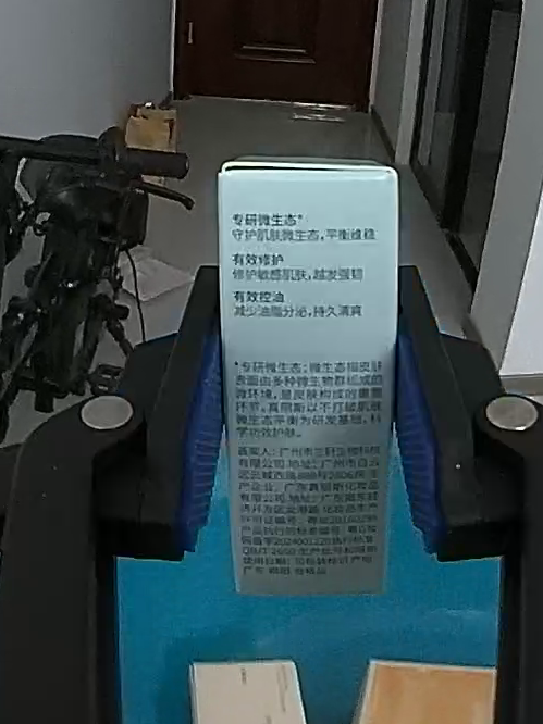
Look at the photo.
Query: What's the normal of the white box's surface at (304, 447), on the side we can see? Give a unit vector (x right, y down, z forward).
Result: [-0.03, 0.42, -0.91]
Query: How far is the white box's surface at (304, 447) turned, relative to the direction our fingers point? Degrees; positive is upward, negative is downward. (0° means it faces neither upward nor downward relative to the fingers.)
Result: 12
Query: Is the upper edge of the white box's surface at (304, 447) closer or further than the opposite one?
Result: Closer.
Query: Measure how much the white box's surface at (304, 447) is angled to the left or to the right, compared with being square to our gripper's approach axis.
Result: 0 deg.
